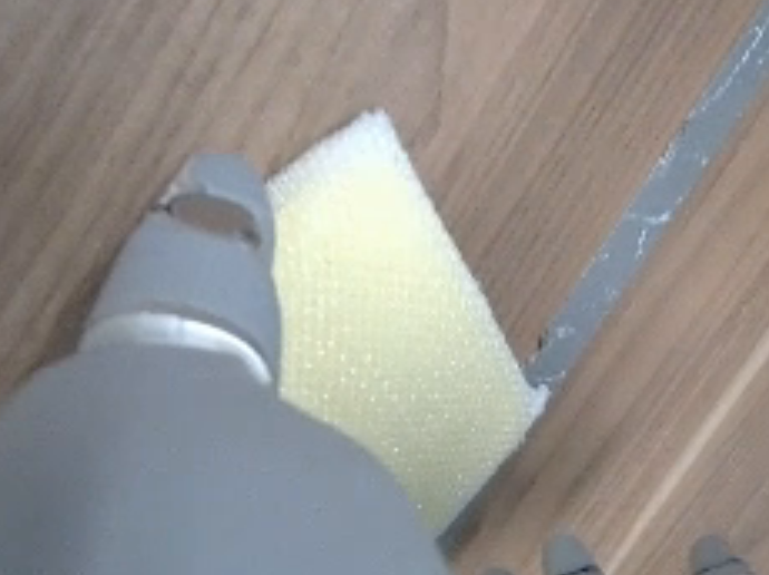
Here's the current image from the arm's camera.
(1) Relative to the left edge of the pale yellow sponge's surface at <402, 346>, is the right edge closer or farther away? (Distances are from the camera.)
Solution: farther away
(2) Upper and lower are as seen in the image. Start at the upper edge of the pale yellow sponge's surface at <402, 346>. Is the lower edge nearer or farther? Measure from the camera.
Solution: farther
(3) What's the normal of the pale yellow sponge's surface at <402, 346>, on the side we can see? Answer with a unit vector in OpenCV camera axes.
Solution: x=0.42, y=0.30, z=-0.86
